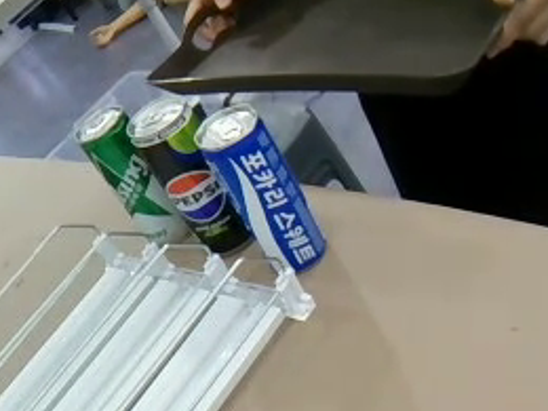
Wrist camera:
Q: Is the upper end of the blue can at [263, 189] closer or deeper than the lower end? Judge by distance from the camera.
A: closer
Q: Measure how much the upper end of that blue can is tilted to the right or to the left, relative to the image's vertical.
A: left by 29 degrees
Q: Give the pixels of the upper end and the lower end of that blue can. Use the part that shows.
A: [219, 110] and [305, 268]
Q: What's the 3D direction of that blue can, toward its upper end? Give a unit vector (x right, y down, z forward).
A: [-0.41, -0.78, -0.47]
